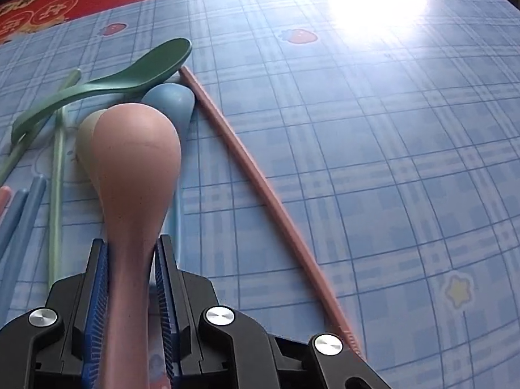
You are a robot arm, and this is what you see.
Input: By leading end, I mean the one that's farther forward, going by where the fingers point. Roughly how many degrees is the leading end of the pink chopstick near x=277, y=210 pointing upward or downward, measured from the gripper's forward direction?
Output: 29° up
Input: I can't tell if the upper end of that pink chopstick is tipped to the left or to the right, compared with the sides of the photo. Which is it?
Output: left
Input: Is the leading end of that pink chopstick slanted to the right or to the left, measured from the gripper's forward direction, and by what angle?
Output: 15° left
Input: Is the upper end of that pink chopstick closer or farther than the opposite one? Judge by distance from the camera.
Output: farther
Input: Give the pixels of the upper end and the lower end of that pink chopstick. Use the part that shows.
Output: x=180, y=68 and x=356, y=358
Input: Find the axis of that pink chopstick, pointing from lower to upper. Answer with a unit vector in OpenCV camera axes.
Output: [-0.46, -0.73, 0.51]
